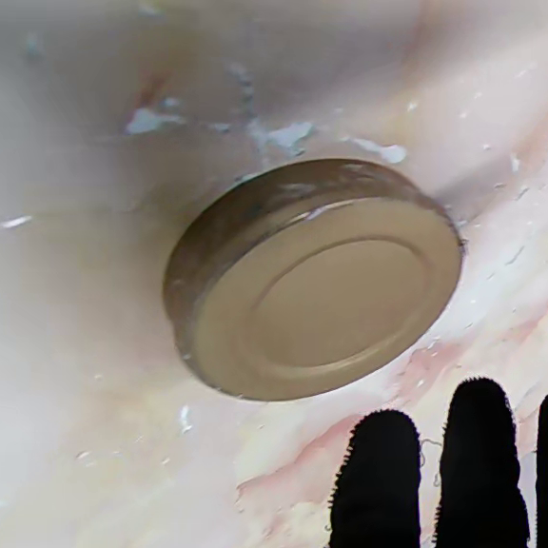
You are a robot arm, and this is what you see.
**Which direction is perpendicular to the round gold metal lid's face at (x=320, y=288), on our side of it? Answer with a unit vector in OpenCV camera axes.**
(0.38, 0.61, -0.70)

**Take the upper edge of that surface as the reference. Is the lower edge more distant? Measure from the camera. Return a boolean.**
True

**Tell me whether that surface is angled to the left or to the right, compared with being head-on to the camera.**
Right

